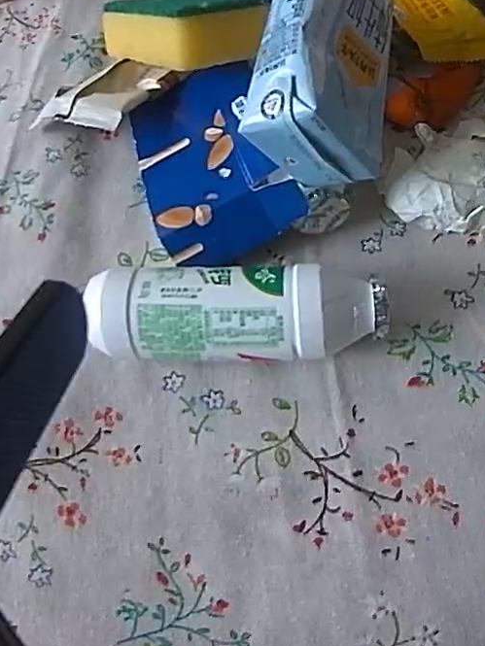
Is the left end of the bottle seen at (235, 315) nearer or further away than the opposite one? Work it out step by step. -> Ends: left (84, 313); right (387, 308)
Axis, right to left (right, down, forward): [-0.99, 0.03, 0.13]
Result: further away
